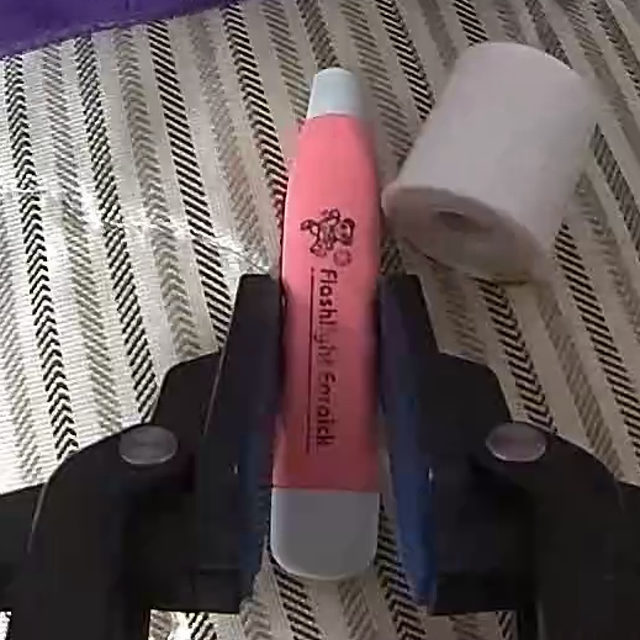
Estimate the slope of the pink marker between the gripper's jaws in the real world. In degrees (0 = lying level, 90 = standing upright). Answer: 1 degree.
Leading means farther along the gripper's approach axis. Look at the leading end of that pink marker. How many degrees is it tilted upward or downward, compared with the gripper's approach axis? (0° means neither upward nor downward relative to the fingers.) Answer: Up by 45 degrees.
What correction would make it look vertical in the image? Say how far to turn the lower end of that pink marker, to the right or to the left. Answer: Turn it right by 1 degree.
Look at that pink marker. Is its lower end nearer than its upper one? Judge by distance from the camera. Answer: Yes.
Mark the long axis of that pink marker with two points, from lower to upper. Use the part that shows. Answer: x=327, y=579 and x=333, y=68
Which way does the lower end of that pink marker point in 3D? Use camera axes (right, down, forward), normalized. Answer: x=-0.02, y=0.97, z=-0.23
